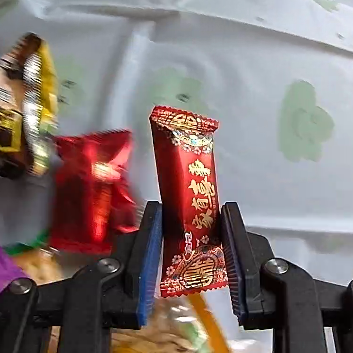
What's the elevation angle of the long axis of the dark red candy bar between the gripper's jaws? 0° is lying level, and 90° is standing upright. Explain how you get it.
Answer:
Ends: upper (179,104); lower (199,295)
Axis, lower to upper (right, down, forward): (-0.09, -0.99, 0.11)
Up: (0.00, -0.29, -0.96)
Result: 10°
